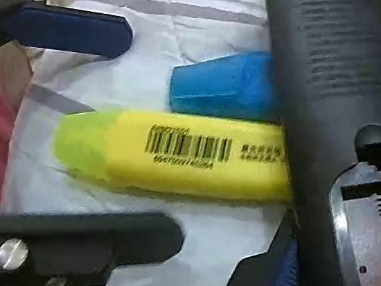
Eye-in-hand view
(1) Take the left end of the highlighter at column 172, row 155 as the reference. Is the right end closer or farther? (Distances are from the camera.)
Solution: closer
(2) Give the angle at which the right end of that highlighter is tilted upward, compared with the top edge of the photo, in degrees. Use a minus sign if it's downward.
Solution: -6
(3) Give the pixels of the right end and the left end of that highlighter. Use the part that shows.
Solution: column 292, row 166 and column 54, row 141
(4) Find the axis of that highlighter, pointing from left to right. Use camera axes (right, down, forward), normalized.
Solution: x=0.92, y=0.07, z=-0.39
